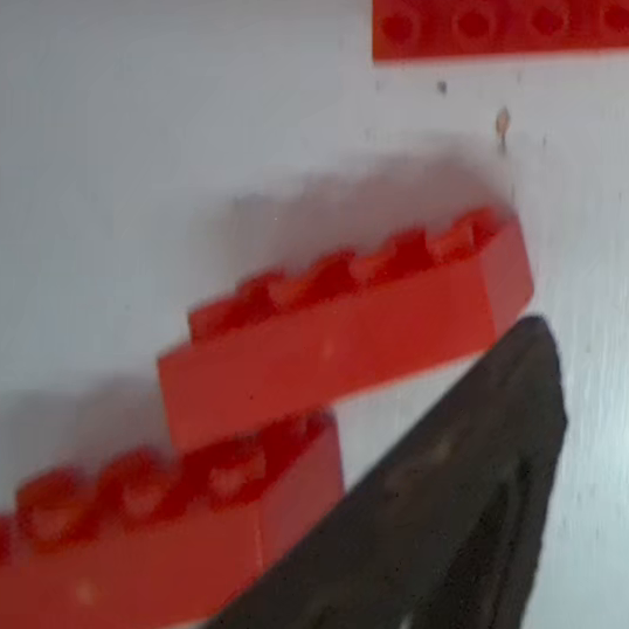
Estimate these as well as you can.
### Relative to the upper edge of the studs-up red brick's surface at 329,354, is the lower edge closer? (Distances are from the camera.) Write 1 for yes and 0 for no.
0

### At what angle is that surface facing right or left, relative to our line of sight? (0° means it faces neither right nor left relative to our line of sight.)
24° left

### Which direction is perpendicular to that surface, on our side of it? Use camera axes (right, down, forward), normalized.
x=-0.41, y=0.30, z=-0.86

